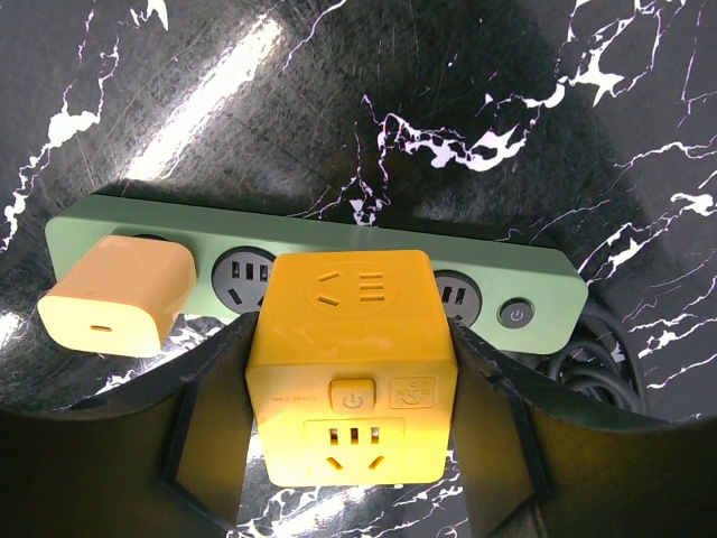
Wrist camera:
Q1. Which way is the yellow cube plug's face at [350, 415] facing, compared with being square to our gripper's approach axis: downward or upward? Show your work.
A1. Normal (right, down, forward): x=0.02, y=0.47, z=-0.88
Fingers: x=0.01, y=-0.76, z=0.66
Result: Upward

